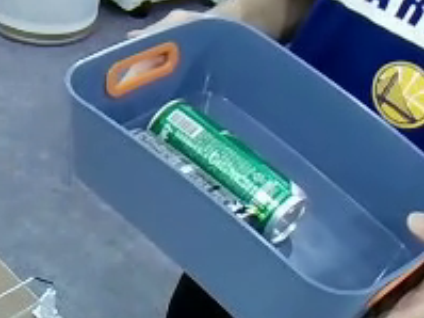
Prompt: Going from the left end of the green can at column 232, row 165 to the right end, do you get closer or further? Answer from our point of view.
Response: closer

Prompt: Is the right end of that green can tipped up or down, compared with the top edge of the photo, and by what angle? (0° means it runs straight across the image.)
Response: 40° down

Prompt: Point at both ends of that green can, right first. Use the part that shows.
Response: column 301, row 224 and column 161, row 109

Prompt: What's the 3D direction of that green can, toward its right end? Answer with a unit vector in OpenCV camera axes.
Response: (0.69, 0.58, -0.44)

